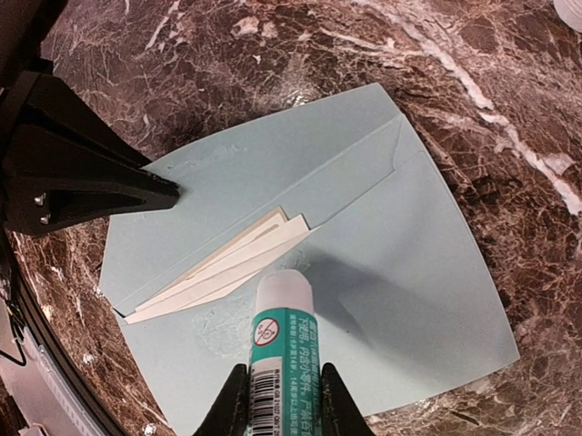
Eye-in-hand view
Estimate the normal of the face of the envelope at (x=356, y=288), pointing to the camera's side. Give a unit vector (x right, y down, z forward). x=-0.41, y=0.05, z=-0.91
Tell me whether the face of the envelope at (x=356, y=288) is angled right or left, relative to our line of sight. Left.
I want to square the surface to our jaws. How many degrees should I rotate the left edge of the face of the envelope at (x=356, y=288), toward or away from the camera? Turn it toward the camera by 25°.
